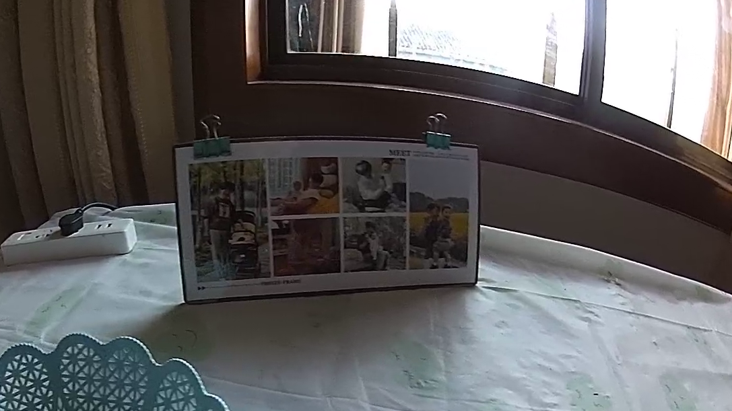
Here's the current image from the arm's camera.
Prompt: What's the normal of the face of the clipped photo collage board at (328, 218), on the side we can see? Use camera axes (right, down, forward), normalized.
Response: x=0.30, y=0.03, z=-0.95

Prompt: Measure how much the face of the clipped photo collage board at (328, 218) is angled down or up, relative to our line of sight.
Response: 4 degrees down.

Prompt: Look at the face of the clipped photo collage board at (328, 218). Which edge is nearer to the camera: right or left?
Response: Left.

